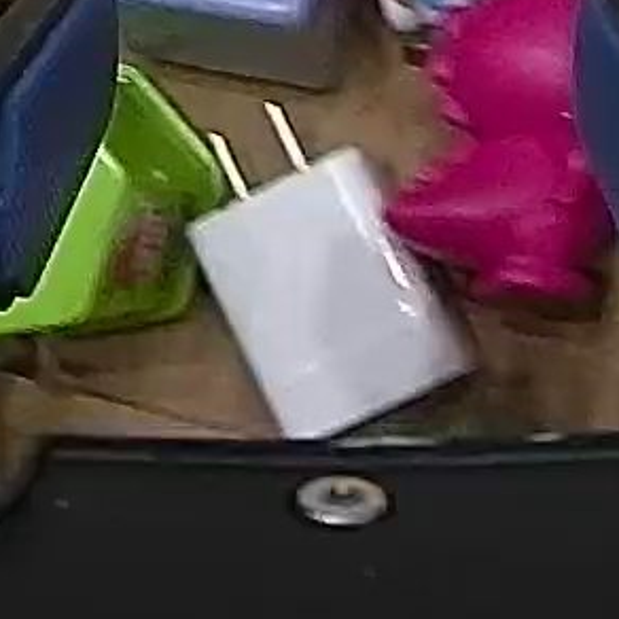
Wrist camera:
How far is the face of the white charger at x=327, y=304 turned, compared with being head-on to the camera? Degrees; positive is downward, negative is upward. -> 0
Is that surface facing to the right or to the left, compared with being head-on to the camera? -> Left
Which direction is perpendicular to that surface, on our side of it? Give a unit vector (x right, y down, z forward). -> x=-0.30, y=0.01, z=-0.95
